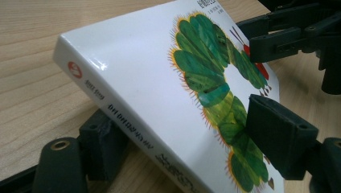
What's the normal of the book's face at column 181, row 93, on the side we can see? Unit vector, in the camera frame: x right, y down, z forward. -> (0.59, -0.41, -0.69)
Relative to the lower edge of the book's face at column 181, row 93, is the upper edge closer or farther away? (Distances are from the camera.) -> Farther away.
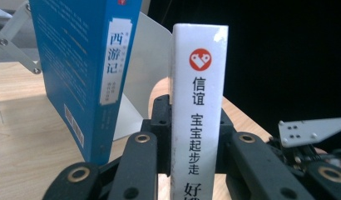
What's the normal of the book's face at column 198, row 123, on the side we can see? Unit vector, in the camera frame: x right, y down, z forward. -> (0.02, 0.27, -0.96)
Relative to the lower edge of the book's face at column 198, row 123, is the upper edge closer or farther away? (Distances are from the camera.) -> Closer.
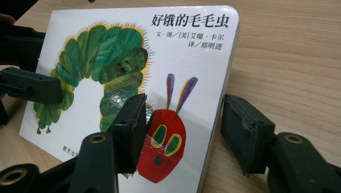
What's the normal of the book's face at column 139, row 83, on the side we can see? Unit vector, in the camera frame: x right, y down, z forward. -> (-0.40, -0.14, -0.91)
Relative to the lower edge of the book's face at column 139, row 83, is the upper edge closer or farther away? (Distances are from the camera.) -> Farther away.
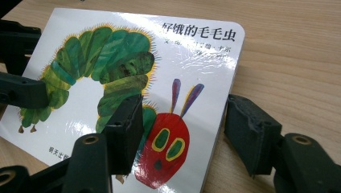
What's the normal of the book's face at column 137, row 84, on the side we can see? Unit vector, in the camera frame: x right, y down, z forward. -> (-0.32, -0.23, -0.92)
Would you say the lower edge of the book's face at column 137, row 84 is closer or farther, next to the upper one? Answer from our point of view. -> Closer.
